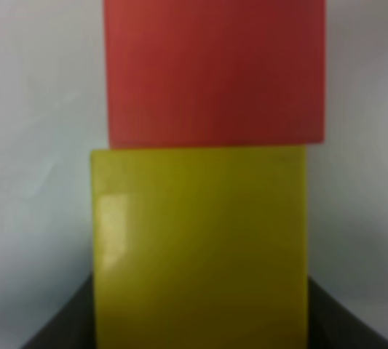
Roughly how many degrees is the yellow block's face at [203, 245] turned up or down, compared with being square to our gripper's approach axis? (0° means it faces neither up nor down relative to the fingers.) up by 16°
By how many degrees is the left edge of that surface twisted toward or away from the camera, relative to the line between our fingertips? away by 3°
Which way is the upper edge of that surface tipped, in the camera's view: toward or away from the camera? toward
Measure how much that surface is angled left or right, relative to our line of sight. right by 3°
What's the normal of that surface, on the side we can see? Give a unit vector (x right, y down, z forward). [0.03, 0.12, -0.99]
